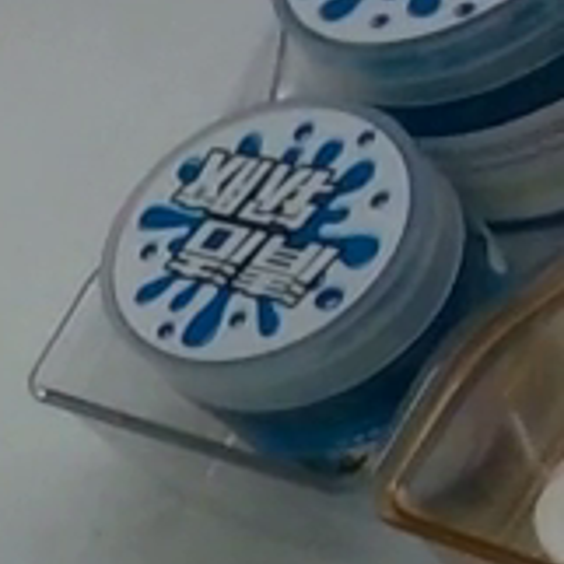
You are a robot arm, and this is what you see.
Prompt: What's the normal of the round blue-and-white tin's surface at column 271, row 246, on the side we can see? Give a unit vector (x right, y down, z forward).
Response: [-0.40, -0.47, -0.79]

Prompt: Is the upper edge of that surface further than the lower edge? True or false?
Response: True.

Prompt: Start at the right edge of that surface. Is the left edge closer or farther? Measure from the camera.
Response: Farther.

